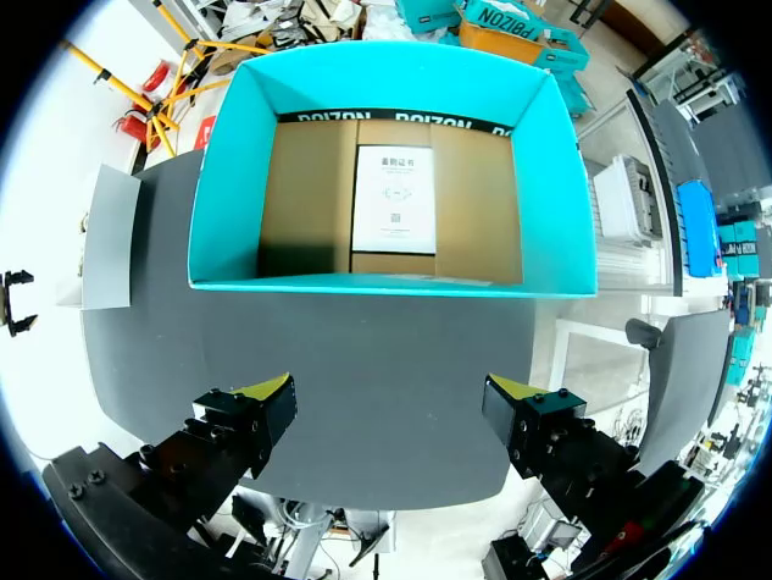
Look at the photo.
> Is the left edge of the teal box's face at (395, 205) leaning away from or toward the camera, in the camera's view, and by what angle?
toward the camera by 2°
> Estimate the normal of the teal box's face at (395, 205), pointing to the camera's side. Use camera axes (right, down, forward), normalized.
[-0.01, 0.01, -1.00]
